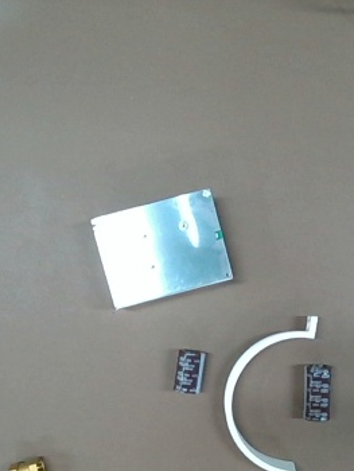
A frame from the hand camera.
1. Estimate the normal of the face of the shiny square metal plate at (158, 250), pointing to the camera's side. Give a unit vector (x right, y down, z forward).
[-0.03, -0.08, -1.00]
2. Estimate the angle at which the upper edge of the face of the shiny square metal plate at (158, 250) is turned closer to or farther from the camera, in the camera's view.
farther by 3°
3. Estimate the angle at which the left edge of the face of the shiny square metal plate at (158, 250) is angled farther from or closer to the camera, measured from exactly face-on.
farther by 4°
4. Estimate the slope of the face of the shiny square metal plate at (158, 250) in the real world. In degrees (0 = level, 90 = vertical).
1°
